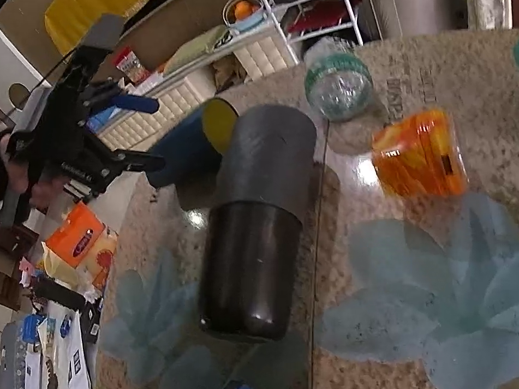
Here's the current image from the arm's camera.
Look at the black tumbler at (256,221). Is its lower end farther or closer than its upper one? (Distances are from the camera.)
Closer
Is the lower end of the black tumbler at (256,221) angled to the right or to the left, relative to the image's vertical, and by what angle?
Left by 10 deg
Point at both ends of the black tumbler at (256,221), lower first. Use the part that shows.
(243,340) and (282,105)
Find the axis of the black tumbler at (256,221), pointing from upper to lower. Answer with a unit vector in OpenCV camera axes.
(-0.16, 0.90, -0.42)
